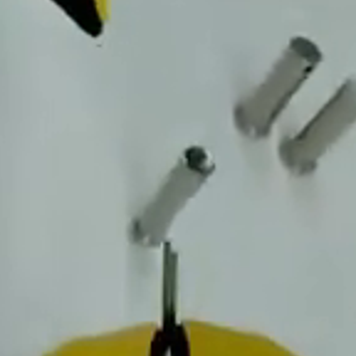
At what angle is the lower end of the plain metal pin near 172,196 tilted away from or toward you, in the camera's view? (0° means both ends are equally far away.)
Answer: Away from me by 53 degrees
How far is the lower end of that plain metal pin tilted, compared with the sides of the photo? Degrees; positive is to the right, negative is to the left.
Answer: -36
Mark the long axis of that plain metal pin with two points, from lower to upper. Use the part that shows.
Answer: 139,242 and 205,150
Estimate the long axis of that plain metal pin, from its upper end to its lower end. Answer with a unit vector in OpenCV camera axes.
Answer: x=-0.36, y=0.52, z=0.77
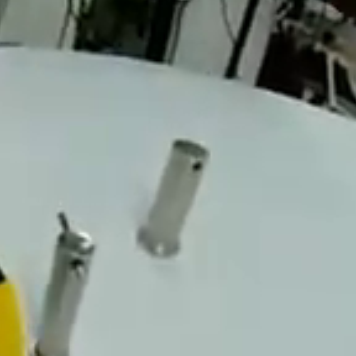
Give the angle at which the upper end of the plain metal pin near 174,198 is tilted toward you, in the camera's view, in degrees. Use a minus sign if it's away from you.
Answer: 28
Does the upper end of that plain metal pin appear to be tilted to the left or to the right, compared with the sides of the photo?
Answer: To the right
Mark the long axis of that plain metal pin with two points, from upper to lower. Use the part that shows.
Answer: 194,142 and 153,255
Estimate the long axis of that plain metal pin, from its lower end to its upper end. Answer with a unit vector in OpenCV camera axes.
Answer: x=0.32, y=-0.84, z=-0.44
